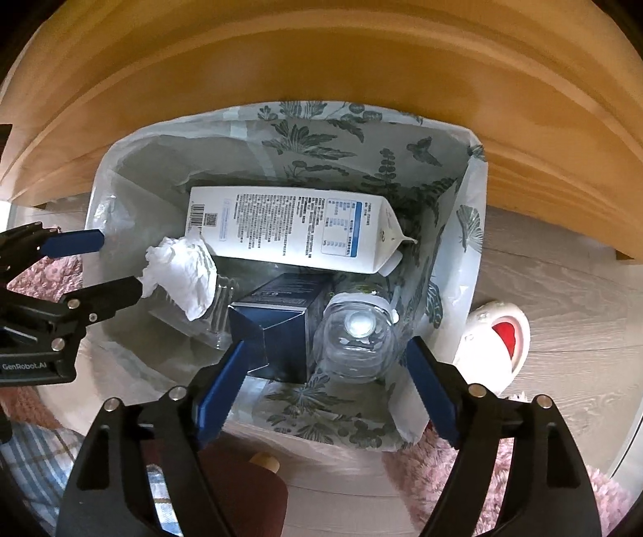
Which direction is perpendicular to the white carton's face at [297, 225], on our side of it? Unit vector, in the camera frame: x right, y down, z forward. (-0.12, 0.04, -0.99)
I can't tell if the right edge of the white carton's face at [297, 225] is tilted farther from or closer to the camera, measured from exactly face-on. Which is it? closer to the camera
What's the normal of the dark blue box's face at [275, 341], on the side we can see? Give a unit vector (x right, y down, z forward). (-0.19, 0.15, -0.97)
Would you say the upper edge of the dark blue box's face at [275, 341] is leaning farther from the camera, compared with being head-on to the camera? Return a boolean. false
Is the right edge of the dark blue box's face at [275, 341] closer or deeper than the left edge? closer
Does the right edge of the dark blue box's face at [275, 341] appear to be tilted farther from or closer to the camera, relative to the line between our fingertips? closer to the camera
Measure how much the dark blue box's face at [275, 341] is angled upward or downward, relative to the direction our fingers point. upward by 5 deg
